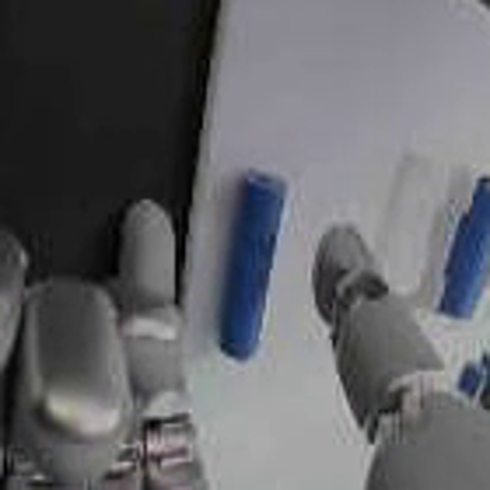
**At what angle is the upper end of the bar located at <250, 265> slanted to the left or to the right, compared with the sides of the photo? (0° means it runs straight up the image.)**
Right by 9 degrees

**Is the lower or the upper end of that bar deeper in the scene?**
Lower

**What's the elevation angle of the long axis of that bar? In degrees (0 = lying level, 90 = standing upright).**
1 degree

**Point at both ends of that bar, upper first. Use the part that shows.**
<265, 172> and <235, 358>

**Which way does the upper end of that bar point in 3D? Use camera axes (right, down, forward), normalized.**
x=0.18, y=-0.92, z=-0.36

